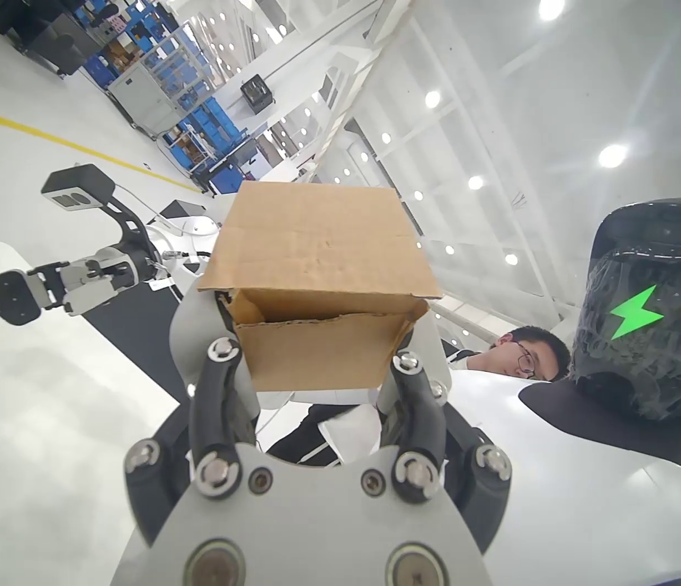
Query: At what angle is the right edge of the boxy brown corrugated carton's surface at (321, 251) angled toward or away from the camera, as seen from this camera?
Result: away from the camera by 4 deg
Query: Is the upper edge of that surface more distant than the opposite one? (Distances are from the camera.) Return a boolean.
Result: true
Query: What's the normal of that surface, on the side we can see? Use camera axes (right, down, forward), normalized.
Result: [0.10, -0.65, -0.75]
